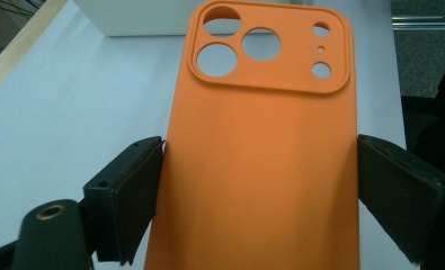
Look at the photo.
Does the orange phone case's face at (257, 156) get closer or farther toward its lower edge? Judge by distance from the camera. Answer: closer
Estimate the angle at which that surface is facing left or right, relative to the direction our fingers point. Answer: left by 1 degree
